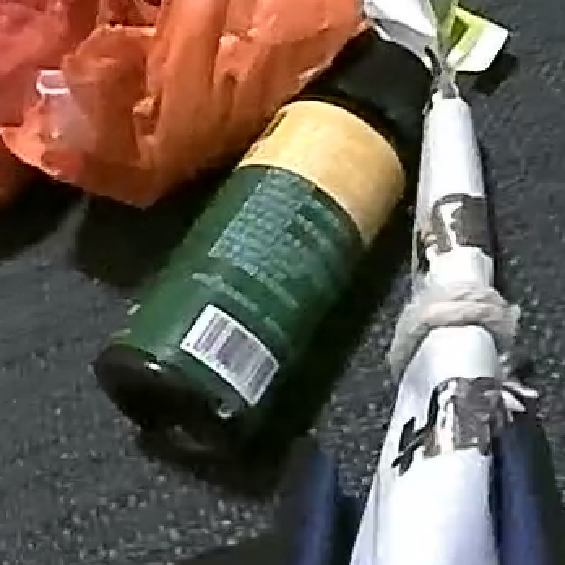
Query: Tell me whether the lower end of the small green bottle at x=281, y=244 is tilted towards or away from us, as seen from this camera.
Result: towards
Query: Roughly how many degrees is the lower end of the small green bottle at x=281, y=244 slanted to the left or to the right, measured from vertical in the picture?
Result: 33° left
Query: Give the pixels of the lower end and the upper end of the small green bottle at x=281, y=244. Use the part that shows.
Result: x=157, y=440 and x=409, y=51
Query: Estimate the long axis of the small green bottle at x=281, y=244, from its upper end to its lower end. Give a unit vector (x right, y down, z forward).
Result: (-0.48, 0.75, -0.45)
